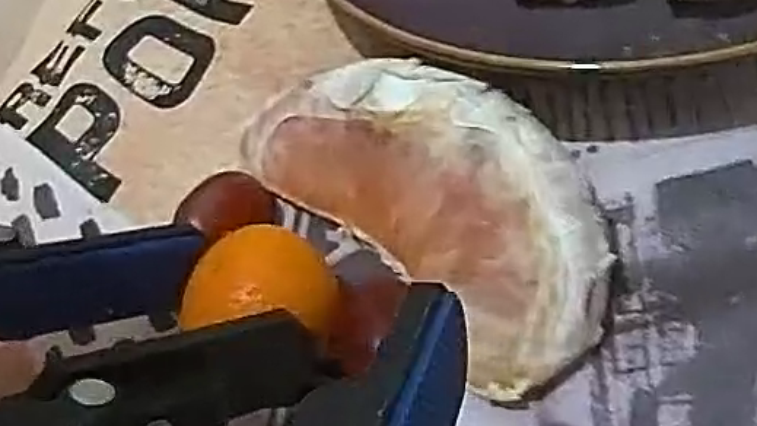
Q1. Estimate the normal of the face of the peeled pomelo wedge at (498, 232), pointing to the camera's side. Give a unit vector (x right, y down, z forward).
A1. x=-0.60, y=-0.22, z=-0.77

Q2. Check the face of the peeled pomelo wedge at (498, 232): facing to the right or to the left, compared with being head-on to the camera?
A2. left

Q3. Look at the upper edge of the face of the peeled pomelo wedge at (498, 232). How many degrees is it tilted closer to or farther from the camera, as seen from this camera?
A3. farther by 13 degrees

